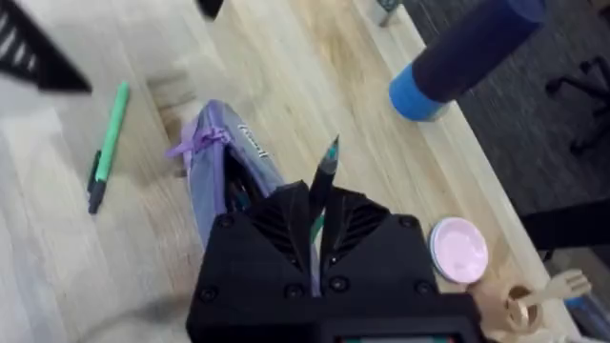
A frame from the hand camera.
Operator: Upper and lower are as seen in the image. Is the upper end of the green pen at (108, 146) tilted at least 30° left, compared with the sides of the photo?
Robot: no
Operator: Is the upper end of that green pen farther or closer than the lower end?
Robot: farther
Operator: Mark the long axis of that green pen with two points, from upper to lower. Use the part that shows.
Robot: (126, 82) and (89, 213)
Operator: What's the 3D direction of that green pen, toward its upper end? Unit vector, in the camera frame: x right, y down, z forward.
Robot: [0.06, -0.94, 0.33]
